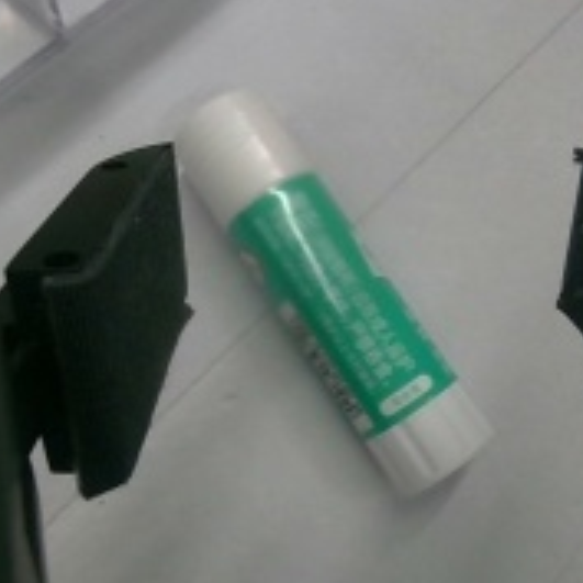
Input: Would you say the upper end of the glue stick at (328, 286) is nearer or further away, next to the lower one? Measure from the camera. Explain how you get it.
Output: Ends: upper (207, 102); lower (450, 472)
Axis, lower to upper (right, down, forward): (-0.53, -0.82, 0.20)
Result: Further away.
